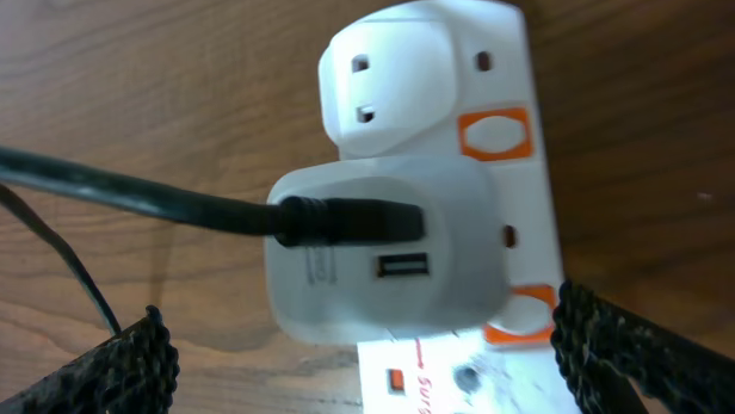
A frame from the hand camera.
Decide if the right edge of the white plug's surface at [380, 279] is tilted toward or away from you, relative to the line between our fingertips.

toward me

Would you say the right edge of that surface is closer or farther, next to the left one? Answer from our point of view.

closer

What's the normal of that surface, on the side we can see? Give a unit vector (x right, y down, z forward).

[-0.37, 0.00, -0.93]

